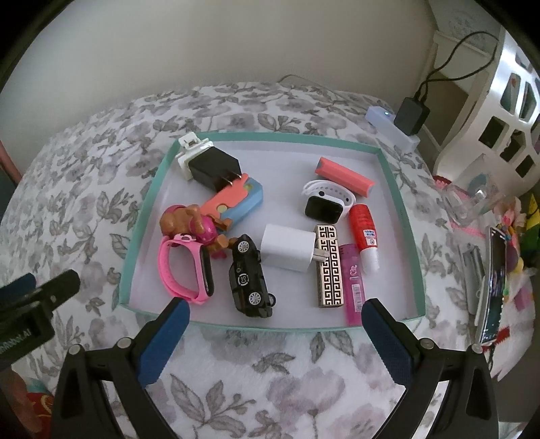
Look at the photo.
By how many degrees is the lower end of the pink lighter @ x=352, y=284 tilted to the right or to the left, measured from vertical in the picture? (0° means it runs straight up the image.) 4° right
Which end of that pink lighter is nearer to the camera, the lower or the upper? Lower
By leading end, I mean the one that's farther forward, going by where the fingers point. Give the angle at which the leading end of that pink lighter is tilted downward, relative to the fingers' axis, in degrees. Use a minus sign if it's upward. -53
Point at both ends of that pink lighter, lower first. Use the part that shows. x=354, y=326 and x=348, y=243
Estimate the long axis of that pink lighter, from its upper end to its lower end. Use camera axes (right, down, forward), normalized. (-0.02, 0.89, -0.46)
